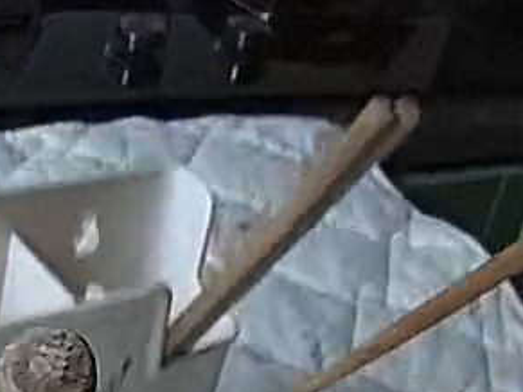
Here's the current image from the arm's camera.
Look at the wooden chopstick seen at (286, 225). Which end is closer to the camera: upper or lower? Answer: Upper.
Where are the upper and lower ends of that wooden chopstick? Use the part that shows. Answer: (410, 97) and (160, 351)
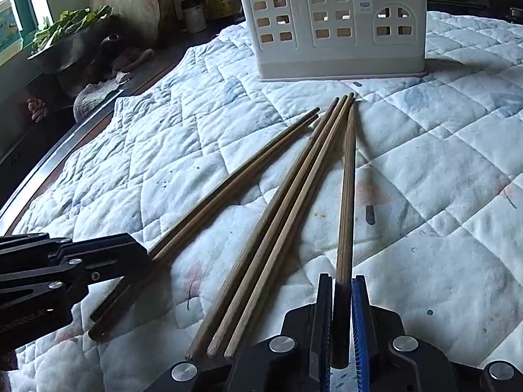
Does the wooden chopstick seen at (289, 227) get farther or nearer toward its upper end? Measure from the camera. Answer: Farther.
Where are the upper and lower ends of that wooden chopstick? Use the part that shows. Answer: (353, 96) and (231, 359)
